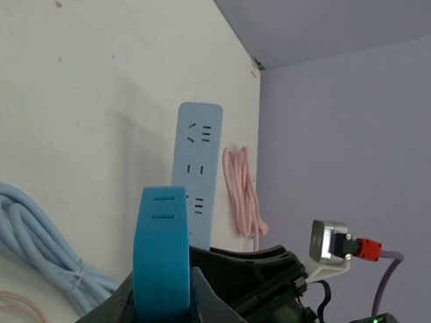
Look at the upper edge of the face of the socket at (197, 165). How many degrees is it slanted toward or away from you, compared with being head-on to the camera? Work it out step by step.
Normal (right, down, forward): (0.06, -0.14, -0.99)
Result: 7° away
